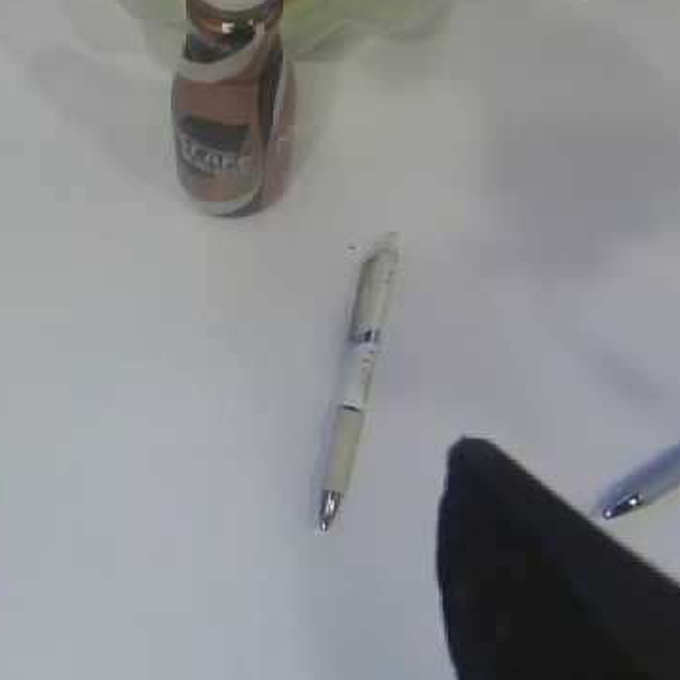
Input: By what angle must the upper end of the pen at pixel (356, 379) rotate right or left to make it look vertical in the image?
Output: Turn it left by 10°.
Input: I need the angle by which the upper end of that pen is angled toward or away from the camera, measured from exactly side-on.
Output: Away by 21°.
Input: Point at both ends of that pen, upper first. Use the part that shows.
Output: (383, 232) and (329, 530)
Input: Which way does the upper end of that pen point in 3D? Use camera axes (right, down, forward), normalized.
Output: [0.18, -0.91, 0.38]
